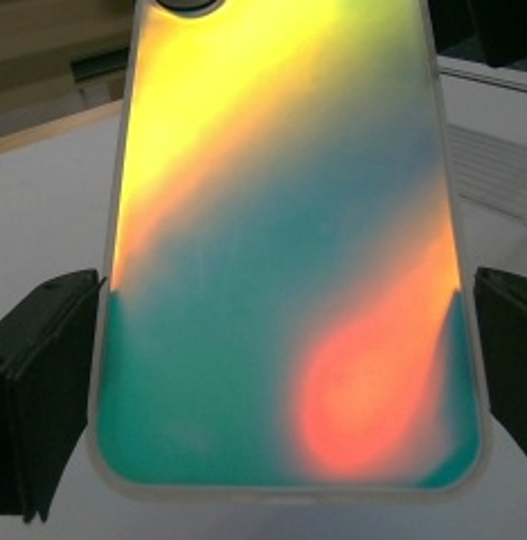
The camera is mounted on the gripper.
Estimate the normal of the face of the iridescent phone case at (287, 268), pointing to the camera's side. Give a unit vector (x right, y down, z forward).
[0.03, -0.29, -0.96]
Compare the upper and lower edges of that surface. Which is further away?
the upper edge
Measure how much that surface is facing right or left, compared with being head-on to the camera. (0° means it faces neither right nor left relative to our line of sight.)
right by 5°
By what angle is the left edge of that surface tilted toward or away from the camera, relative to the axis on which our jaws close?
away from the camera by 2°
